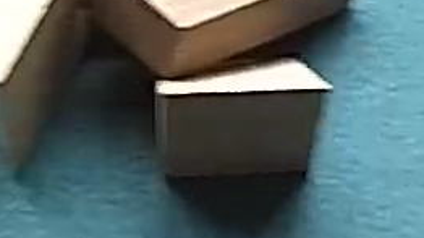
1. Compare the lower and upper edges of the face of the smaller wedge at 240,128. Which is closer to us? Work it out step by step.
Normal (right, down, forward): (0.05, 0.78, -0.62)
Result: The upper edge
